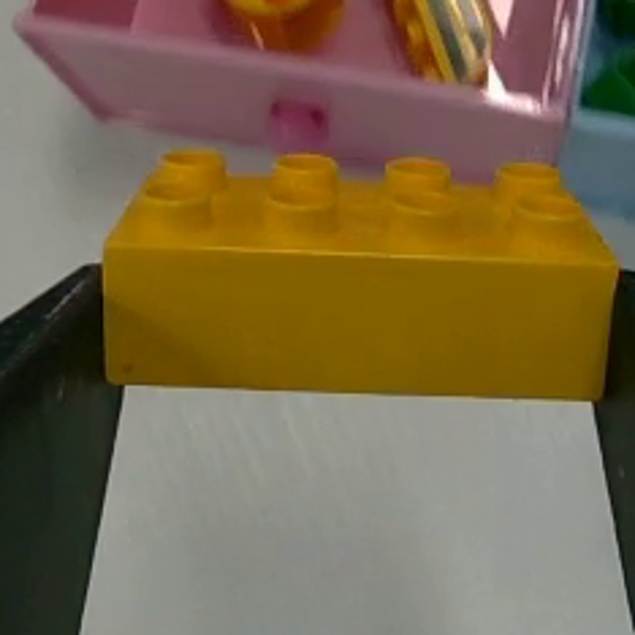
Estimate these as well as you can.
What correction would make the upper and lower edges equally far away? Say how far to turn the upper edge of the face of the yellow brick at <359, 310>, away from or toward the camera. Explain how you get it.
Normal (right, down, forward): [-0.01, 0.41, -0.91]
Result: turn it 24° away from the camera
